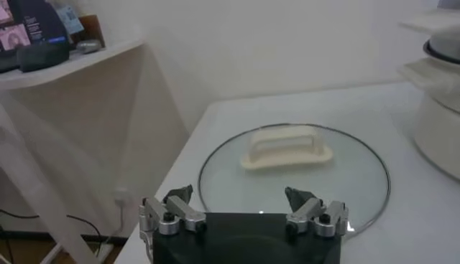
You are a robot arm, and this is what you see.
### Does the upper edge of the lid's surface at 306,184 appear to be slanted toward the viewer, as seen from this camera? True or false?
False.

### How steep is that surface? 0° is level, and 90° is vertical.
1°.

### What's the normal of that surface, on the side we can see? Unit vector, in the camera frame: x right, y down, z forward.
x=-0.19, y=-0.85, z=-0.50

